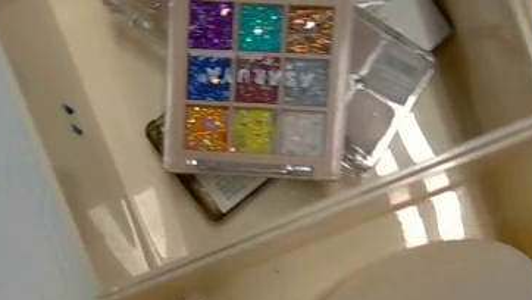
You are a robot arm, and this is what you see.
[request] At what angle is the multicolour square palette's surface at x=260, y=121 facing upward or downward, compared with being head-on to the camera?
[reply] Upward by 13 deg.
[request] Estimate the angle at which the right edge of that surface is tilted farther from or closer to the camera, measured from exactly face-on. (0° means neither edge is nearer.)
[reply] Closer to the camera by 6 deg.
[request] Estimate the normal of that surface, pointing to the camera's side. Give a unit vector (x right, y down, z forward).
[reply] x=-0.09, y=-0.18, z=-0.98
